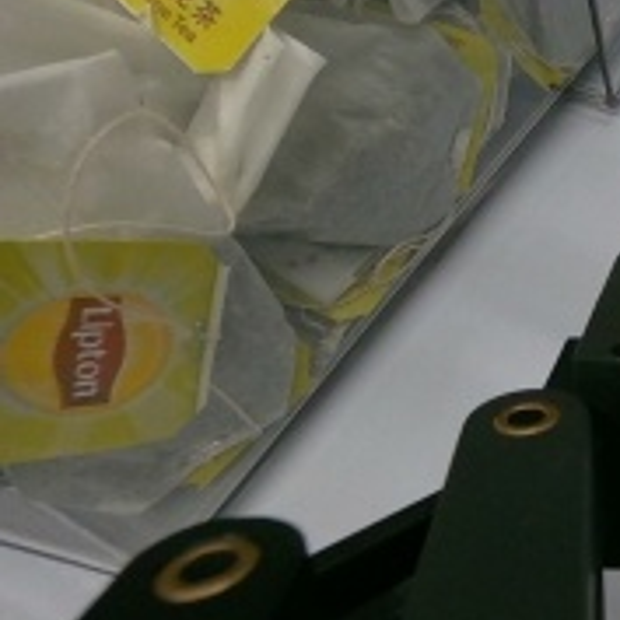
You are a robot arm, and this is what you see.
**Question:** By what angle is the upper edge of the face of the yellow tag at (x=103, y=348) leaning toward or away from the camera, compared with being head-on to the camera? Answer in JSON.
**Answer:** {"direction": "toward", "degrees": 28}

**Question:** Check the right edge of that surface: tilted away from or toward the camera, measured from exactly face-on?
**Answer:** away

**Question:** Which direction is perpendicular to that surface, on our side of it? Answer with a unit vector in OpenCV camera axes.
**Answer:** x=0.42, y=0.42, z=-0.80

